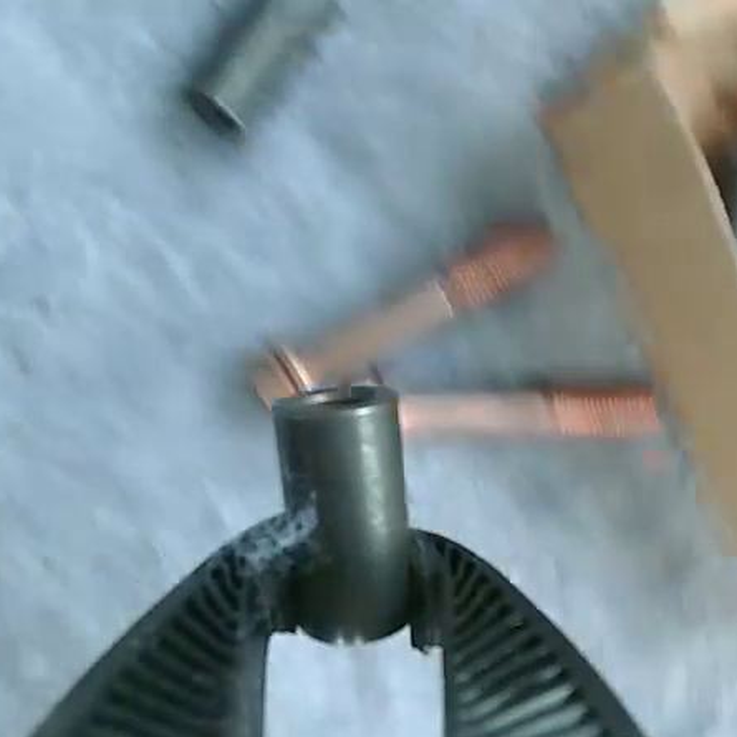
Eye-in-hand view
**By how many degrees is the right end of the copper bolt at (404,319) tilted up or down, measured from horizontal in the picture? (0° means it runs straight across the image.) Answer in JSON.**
{"direction": "up", "degrees": 29}

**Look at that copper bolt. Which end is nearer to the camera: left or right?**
Left.

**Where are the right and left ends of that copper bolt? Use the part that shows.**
(552,237) and (261,399)

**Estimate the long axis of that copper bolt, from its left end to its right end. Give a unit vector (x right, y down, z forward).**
[0.84, -0.48, 0.25]

